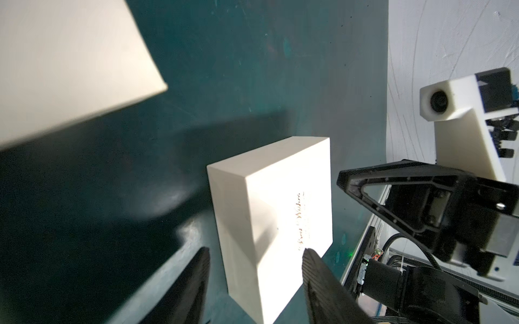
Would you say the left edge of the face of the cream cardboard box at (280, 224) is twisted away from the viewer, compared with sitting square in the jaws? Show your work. Normal (right, down, forward): (0.67, 0.10, -0.73)
Line between the fingertips: (1.00, 0.00, 0.01)
Result: no
